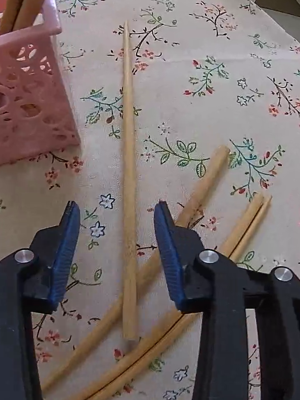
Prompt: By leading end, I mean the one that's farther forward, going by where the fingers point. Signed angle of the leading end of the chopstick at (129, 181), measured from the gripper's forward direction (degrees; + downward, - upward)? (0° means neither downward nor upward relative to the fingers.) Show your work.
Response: Ends: upper (126, 21); lower (129, 340)
Axis, lower to upper (right, down, forward): x=-0.03, y=-0.98, z=0.19
Fingers: x=-0.13, y=-0.46, z=0.88
Result: -52

